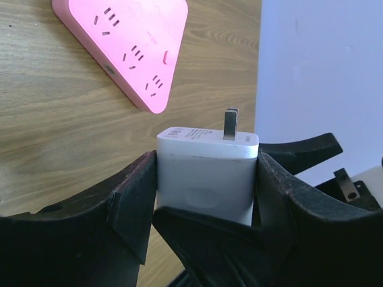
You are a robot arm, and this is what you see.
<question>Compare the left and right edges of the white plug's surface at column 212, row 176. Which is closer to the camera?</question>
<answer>Right</answer>
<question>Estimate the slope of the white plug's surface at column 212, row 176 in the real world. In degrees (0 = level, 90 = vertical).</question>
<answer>67°</answer>
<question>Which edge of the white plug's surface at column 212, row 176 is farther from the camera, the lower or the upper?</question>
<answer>Lower</answer>
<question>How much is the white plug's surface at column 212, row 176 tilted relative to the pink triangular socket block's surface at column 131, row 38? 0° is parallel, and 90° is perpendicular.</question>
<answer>59°</answer>
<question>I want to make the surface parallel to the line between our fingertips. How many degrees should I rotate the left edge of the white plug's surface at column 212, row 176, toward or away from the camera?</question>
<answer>Turn it 7° toward the camera</answer>
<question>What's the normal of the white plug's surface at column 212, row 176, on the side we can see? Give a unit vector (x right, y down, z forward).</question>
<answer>(-0.21, 0.29, -0.93)</answer>
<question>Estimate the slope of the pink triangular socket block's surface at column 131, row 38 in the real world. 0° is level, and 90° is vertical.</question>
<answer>11°</answer>
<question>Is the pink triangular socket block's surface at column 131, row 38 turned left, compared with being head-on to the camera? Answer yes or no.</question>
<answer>No</answer>
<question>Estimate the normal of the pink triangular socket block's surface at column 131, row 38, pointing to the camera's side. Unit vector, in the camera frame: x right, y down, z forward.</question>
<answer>(0.72, 0.31, -0.62)</answer>
